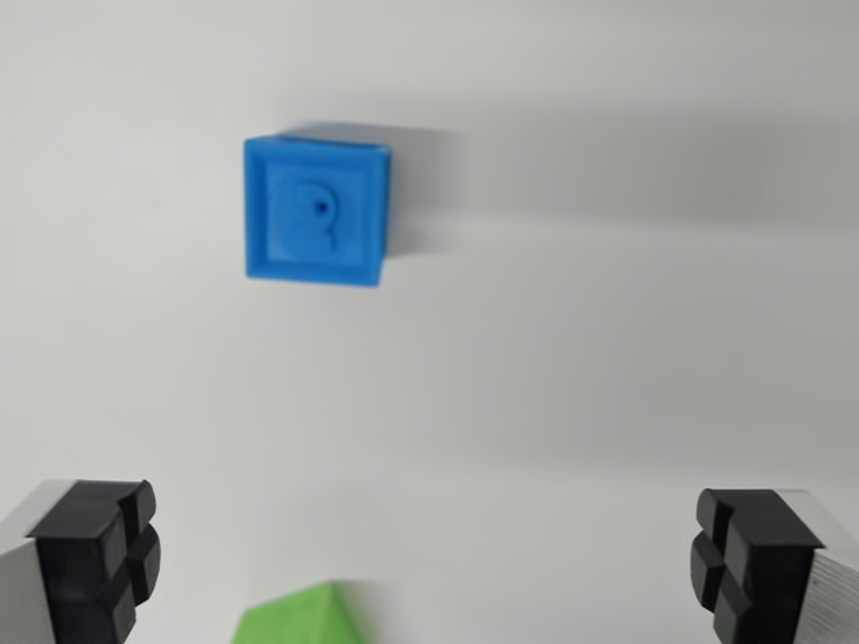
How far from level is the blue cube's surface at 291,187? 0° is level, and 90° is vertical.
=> 2°
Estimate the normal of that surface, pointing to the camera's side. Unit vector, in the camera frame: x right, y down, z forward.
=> [0.03, 0.28, -0.96]
